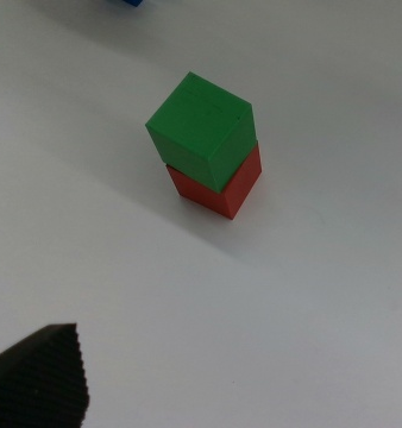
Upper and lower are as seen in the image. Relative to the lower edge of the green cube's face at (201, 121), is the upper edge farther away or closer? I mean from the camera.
Farther away
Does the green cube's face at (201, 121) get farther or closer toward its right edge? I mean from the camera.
Closer
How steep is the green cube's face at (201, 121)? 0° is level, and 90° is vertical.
4°
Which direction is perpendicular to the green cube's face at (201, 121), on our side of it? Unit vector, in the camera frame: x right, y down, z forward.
x=-0.14, y=-0.31, z=-0.94
